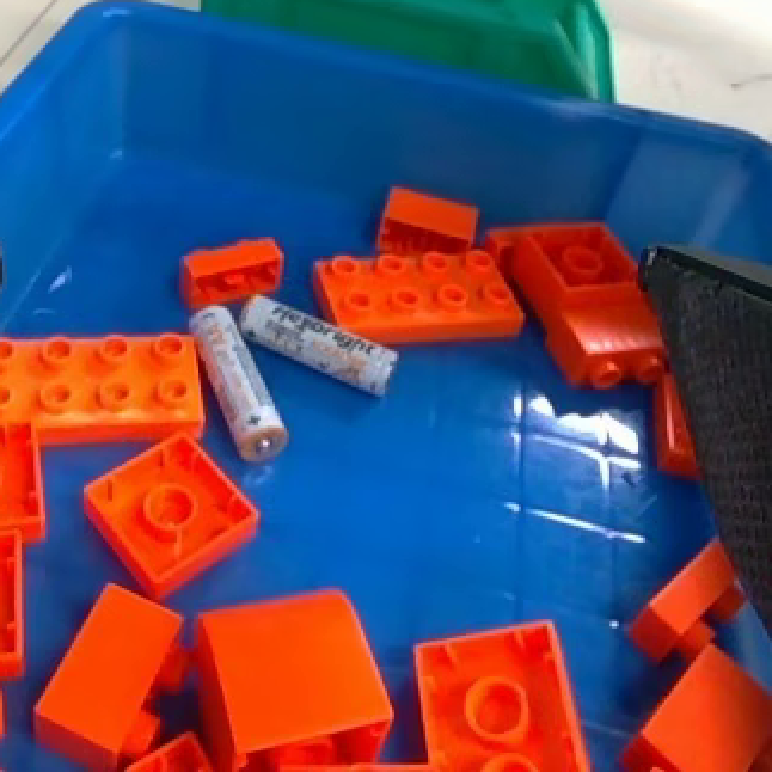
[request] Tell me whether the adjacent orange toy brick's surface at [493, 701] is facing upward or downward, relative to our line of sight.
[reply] up
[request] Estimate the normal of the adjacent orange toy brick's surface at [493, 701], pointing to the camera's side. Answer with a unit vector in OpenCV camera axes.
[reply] x=-0.16, y=-0.67, z=-0.73
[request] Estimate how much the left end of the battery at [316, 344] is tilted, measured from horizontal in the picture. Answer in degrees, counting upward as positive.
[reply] 24
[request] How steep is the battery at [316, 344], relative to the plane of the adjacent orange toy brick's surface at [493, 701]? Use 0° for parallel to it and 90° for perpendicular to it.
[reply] 21°
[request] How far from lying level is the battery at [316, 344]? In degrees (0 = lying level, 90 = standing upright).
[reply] 3°
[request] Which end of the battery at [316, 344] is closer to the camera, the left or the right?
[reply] right
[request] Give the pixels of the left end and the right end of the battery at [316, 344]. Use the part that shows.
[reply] [242, 311] and [391, 378]
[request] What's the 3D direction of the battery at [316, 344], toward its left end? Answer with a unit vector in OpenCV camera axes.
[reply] x=-0.91, y=-0.40, z=0.08
